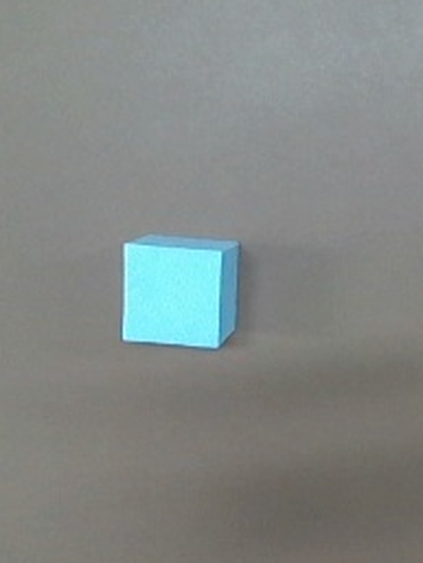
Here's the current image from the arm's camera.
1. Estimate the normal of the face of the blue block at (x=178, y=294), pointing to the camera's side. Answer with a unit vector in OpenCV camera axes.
[-0.15, 0.14, -0.98]
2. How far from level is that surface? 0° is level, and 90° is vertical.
1 degree.
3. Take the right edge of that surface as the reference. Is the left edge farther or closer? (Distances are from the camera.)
Farther.
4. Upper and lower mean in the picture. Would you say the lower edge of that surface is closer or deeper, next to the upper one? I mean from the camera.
Deeper.
